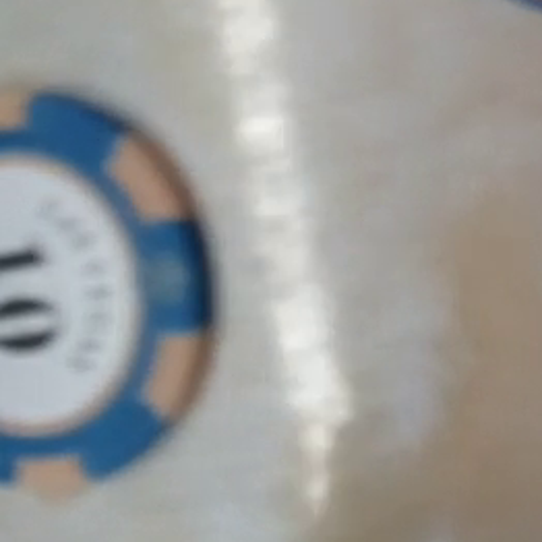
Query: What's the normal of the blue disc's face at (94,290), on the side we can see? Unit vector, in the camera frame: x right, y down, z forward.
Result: (-0.41, 0.14, -0.90)
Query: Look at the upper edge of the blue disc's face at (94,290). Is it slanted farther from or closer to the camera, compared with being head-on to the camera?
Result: Closer.
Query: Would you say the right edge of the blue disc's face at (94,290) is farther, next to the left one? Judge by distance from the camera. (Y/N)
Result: N
